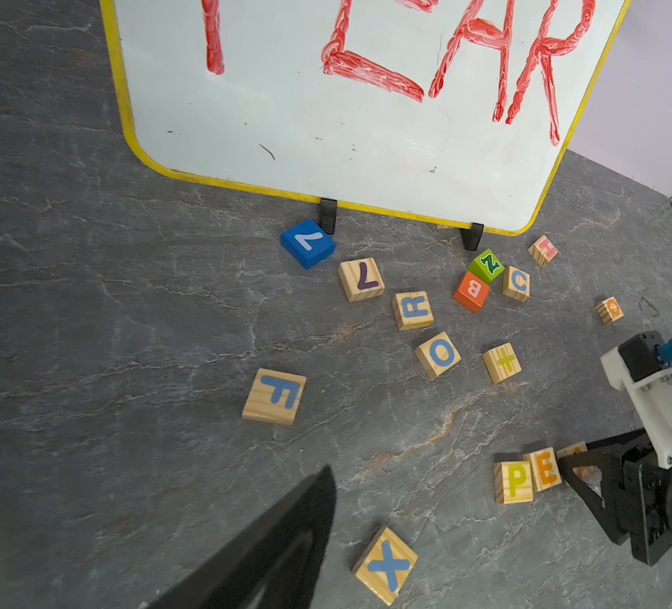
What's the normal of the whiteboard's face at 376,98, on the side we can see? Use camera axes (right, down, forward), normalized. (0.08, 0.62, -0.78)
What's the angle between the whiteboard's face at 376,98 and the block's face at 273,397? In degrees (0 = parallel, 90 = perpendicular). 62 deg
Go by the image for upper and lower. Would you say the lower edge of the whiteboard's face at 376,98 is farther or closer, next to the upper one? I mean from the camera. Farther
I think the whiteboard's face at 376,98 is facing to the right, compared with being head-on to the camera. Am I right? Yep
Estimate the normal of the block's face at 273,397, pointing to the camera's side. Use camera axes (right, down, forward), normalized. (0.13, -0.39, -0.91)
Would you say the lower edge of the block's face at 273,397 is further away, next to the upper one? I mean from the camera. Nope
